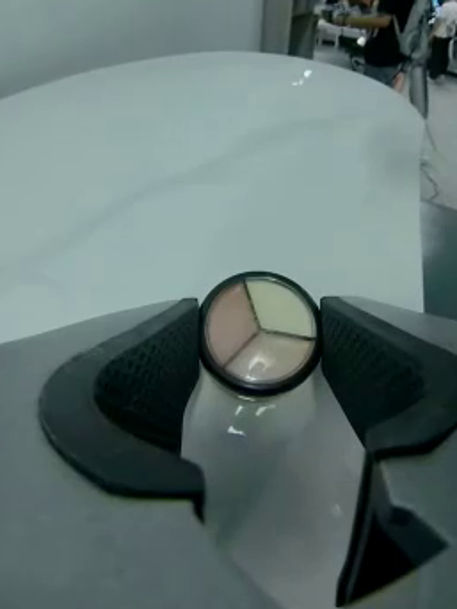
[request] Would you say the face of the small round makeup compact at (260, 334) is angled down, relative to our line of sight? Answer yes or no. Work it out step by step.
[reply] Normal (right, down, forward): x=-0.01, y=-0.36, z=-0.93
Result: No
